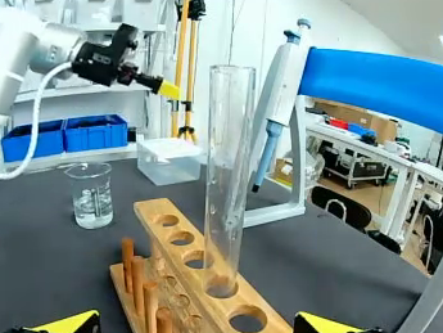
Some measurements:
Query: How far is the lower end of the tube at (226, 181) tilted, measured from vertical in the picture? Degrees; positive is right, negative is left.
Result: -4
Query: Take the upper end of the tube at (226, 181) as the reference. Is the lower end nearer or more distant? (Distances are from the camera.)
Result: more distant
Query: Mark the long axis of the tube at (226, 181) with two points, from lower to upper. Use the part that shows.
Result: (217, 296) and (232, 66)
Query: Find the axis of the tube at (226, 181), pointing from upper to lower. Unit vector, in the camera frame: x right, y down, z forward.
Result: [-0.05, 0.96, 0.28]
